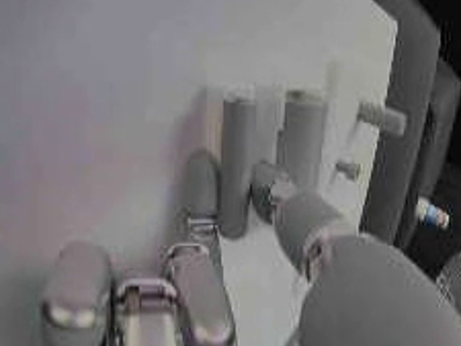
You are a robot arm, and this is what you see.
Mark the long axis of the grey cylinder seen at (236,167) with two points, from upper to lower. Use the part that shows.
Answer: (241,96) and (231,238)
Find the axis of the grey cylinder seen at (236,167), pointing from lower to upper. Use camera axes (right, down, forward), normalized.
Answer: x=0.07, y=-0.93, z=-0.36
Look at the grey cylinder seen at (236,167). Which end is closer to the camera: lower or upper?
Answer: The upper end
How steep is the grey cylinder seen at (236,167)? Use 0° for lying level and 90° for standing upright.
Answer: 2 degrees
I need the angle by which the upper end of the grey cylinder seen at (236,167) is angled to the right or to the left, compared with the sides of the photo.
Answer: To the right by 4 degrees
